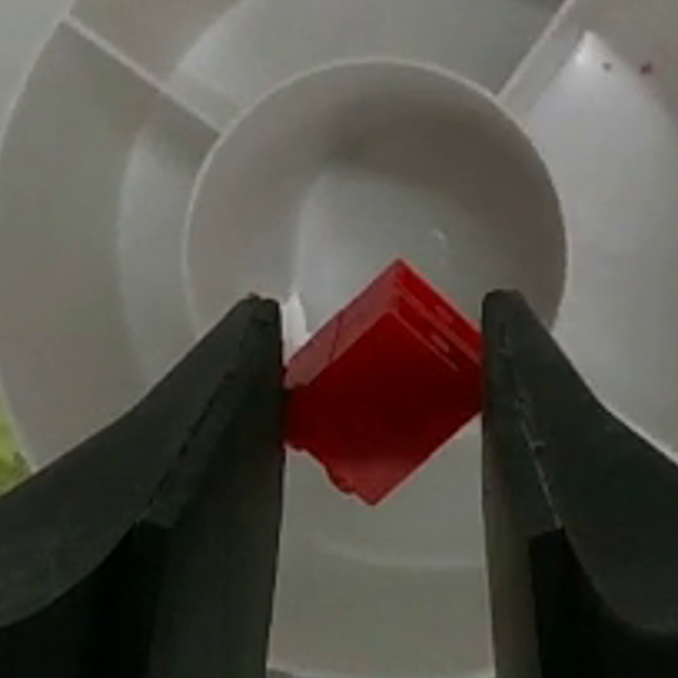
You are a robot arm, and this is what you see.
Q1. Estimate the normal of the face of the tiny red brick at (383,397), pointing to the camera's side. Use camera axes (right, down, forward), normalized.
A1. (-0.09, 0.44, -0.89)

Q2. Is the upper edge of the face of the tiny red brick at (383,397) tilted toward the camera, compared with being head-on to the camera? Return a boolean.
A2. True

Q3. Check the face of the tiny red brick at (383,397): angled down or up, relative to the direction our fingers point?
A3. Up

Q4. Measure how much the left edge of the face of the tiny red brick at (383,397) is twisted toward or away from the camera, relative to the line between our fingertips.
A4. 1 deg away from the camera

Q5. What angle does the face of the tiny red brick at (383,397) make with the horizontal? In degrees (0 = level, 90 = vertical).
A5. 22 deg

